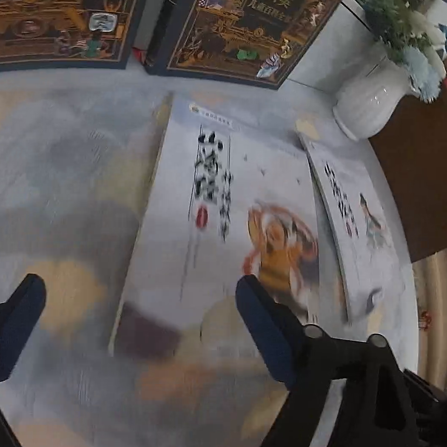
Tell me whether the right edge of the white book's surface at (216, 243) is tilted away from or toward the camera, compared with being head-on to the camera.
Away from the camera
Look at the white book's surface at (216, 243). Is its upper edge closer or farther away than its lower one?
Farther away
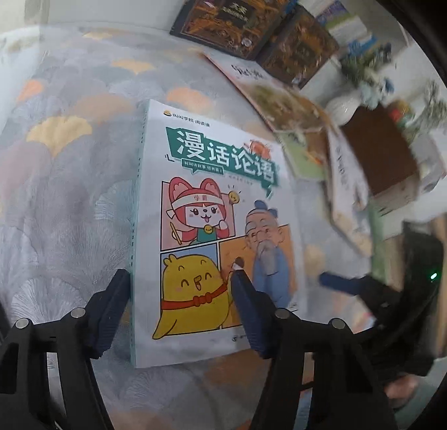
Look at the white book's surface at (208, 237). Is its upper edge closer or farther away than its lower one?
Farther away
